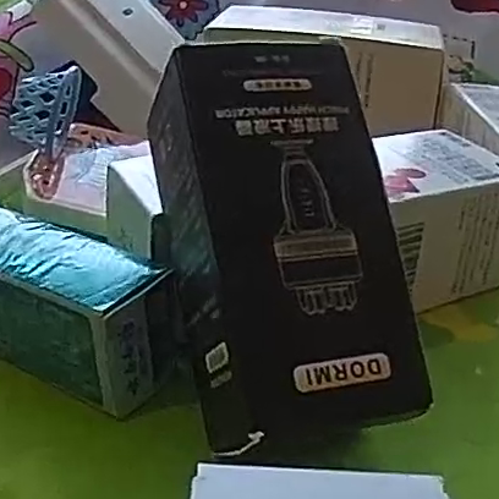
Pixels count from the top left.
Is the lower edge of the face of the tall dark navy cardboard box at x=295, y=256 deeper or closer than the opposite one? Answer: closer
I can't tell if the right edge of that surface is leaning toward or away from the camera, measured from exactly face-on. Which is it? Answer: away from the camera
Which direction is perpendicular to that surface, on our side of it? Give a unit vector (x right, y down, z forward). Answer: x=0.24, y=-0.30, z=-0.92
